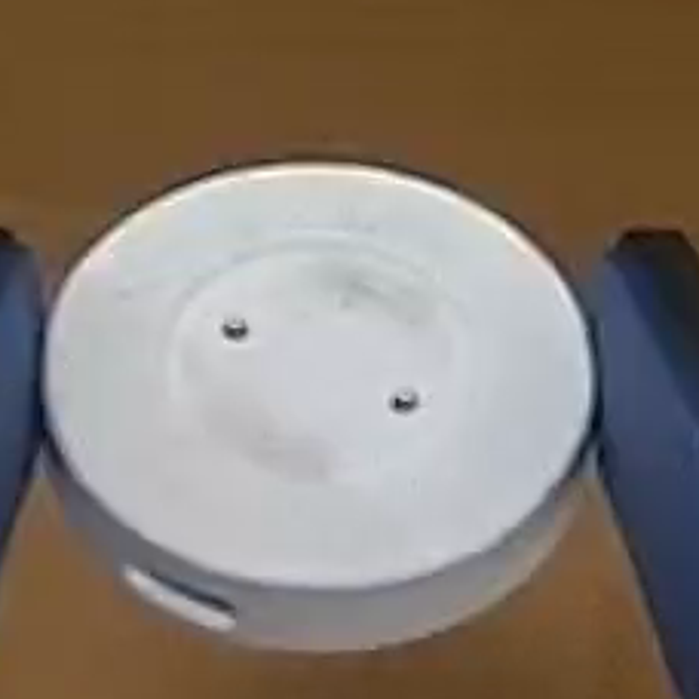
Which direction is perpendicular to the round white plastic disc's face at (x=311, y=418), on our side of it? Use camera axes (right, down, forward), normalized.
(0.06, -0.57, -0.82)
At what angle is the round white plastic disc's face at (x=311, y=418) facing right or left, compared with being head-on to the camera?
4 degrees right
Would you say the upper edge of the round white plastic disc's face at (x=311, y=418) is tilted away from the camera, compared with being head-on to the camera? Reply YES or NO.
YES
